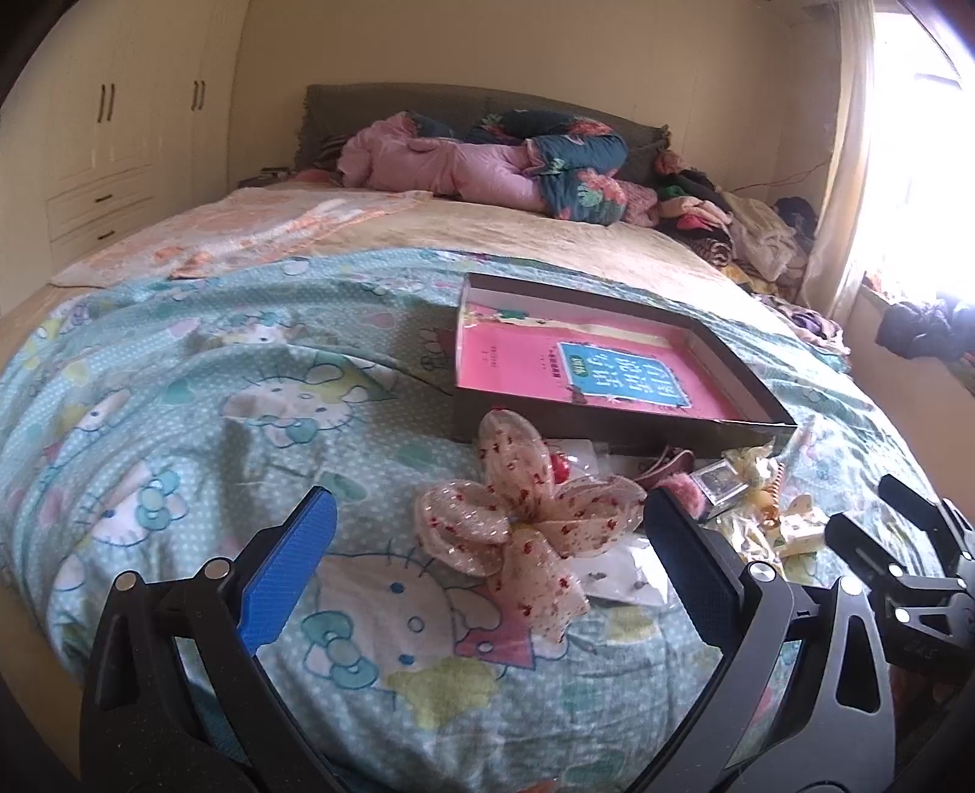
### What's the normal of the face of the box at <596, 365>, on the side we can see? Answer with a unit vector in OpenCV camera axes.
x=0.16, y=-0.79, z=-0.59

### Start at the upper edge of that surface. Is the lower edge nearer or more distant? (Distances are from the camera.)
Nearer

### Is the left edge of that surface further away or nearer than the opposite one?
Nearer

